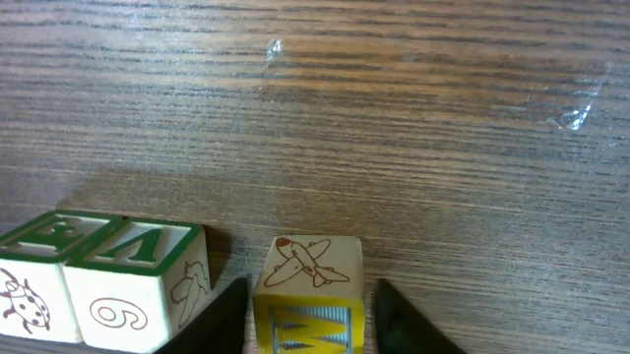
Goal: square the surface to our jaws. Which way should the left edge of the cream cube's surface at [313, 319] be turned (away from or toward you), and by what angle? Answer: Turn it 3 degrees toward me
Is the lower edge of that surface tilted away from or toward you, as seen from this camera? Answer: Away from me
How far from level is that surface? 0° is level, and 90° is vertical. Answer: 6 degrees
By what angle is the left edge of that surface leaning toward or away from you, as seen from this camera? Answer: 5 degrees away from me
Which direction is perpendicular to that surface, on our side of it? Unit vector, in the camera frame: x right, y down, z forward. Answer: x=-0.06, y=0.26, z=-0.96
